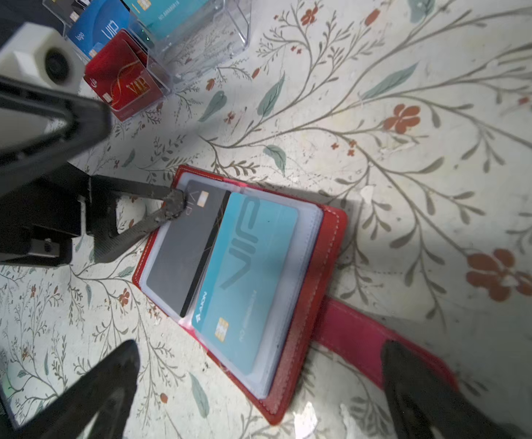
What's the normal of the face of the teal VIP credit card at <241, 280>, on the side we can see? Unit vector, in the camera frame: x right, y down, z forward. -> x=-0.58, y=-0.21, z=-0.79
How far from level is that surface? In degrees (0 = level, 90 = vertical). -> 3 degrees.
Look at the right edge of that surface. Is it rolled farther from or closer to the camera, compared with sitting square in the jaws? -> Closer to the camera.
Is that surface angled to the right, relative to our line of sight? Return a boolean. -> False
